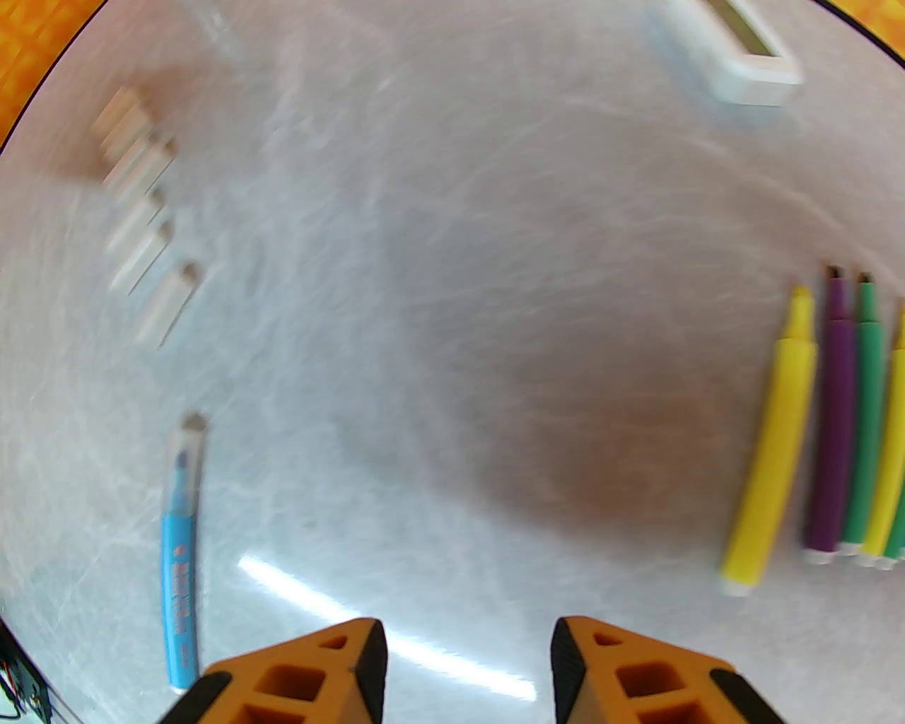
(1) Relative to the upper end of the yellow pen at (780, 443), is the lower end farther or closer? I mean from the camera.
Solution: Closer.
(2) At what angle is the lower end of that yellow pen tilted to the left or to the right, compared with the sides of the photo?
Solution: Left by 13°.
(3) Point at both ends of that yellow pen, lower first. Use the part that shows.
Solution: (731, 595) and (804, 286)
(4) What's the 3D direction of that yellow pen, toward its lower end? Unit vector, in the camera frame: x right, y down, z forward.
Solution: (-0.31, 0.94, -0.11)
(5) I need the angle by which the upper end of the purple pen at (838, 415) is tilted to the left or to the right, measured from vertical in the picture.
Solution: Right by 4°.
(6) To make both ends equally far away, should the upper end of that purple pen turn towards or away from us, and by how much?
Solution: Turn it towards us by 7°.
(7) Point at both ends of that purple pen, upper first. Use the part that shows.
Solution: (835, 266) and (815, 563)
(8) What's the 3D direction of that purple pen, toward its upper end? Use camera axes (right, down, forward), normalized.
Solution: (0.15, -0.98, 0.13)
